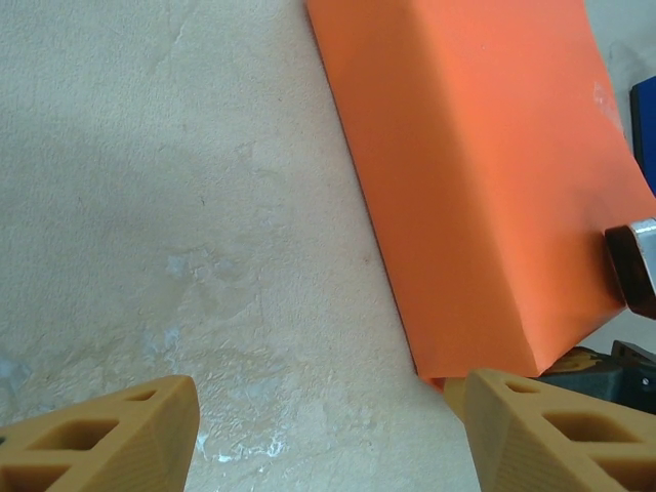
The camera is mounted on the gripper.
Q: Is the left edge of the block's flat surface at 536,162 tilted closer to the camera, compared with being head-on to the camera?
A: Yep
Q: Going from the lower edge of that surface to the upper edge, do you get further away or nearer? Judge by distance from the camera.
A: Further away
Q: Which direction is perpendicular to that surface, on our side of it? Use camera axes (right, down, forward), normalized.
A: x=0.49, y=-0.20, z=-0.85
